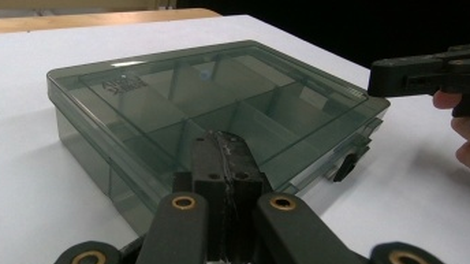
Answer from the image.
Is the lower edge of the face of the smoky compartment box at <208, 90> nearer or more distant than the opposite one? Nearer
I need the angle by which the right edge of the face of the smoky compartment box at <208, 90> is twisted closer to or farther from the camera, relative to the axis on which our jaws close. 10° farther from the camera
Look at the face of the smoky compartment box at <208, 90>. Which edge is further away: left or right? The right edge
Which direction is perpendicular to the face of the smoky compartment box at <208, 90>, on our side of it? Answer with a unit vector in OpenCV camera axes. (0.27, -0.82, -0.51)
